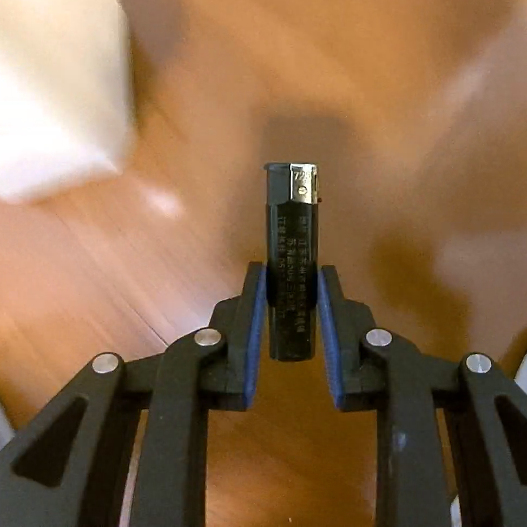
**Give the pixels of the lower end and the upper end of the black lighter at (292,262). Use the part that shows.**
(293,362) and (290,163)

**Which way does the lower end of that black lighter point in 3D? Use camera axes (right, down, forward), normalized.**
(0.02, 0.98, 0.19)

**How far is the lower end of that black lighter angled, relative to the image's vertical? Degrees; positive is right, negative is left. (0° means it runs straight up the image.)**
1

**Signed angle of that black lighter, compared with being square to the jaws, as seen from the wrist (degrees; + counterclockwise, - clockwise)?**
1

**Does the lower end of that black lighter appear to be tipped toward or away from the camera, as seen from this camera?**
away

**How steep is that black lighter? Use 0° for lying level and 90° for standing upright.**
11 degrees

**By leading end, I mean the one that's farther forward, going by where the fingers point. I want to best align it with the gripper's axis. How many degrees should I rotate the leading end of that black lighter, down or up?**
turn it 73 degrees down

